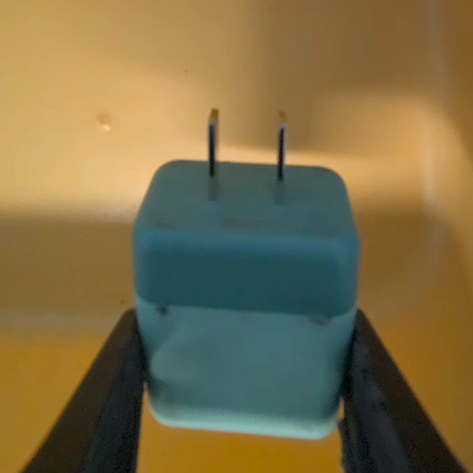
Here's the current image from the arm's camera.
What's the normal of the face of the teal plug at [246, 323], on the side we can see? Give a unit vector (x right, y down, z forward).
[-0.09, 0.47, -0.88]
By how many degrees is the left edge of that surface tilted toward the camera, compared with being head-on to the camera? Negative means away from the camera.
-5
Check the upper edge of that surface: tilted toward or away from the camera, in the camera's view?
toward
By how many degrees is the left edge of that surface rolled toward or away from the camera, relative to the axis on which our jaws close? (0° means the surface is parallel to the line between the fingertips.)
away by 6 degrees
